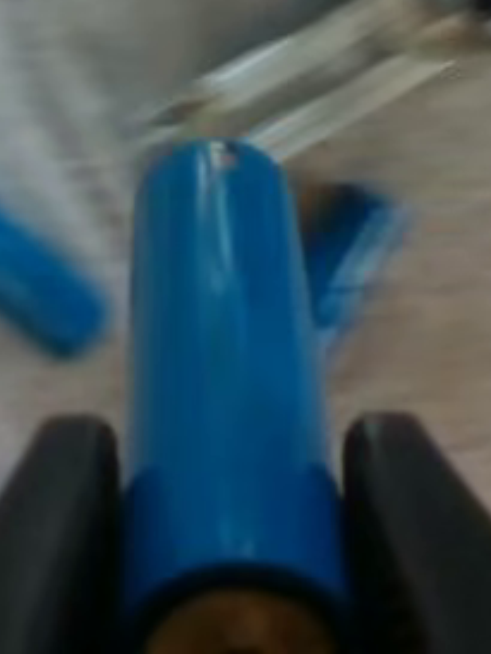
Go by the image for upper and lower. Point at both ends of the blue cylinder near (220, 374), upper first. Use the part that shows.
(201, 143) and (241, 622)

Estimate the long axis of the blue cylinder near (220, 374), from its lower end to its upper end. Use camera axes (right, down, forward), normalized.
x=-0.06, y=-0.56, z=0.83

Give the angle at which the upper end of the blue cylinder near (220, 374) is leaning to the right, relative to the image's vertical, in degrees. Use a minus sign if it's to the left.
-5

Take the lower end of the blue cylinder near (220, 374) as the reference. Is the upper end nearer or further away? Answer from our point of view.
further away

